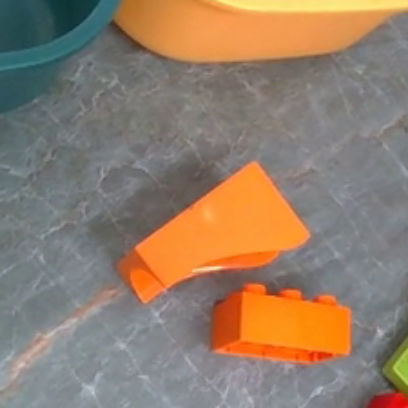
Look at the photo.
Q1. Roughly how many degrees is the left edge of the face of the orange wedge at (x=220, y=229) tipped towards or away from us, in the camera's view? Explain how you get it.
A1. Normal (right, down, forward): x=0.35, y=-0.30, z=-0.89
Result: 23 deg towards

